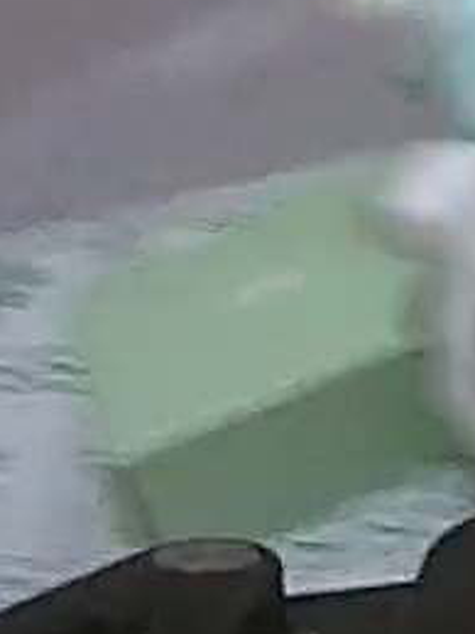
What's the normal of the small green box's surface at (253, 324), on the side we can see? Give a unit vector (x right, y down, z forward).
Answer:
[-0.34, -0.69, -0.64]
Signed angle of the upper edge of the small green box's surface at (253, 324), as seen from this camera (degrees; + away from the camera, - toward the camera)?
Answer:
47
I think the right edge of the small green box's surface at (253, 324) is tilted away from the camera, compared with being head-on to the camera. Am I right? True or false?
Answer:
False
